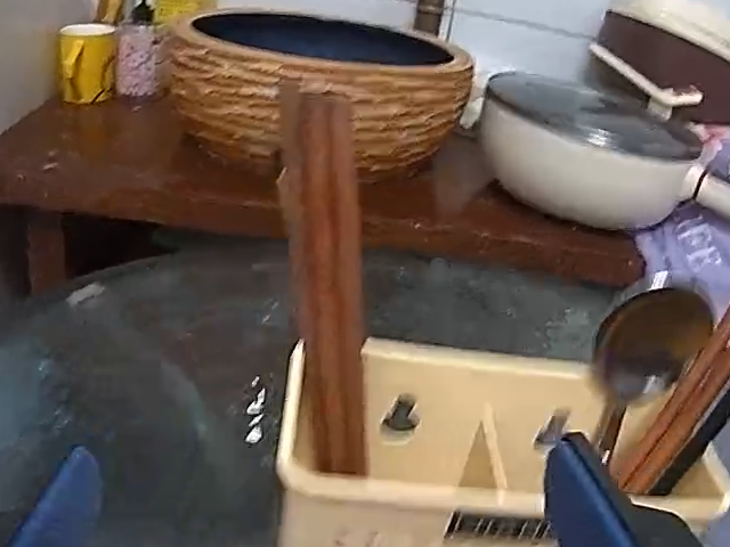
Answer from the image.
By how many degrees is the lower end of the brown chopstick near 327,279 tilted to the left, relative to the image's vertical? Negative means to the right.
-4
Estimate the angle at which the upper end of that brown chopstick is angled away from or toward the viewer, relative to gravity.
Away by 13°.
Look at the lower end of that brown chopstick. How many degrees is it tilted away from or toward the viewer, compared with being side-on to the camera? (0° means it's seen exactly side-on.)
Away by 17°.
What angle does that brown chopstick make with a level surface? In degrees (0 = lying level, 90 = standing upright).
72°.
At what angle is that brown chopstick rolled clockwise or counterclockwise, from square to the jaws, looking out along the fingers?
CCW by 5°.
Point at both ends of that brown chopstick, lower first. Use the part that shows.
342,477 and 312,81
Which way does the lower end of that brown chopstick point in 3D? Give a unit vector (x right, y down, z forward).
[0.06, 0.96, 0.27]
